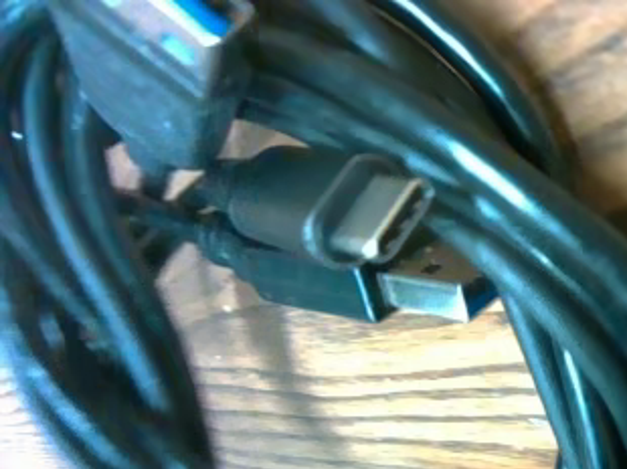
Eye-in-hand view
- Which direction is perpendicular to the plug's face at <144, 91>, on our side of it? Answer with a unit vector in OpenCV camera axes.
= [-0.67, 0.53, -0.51]
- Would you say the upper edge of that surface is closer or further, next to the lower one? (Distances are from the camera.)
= Closer.
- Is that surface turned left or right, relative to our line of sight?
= Left.
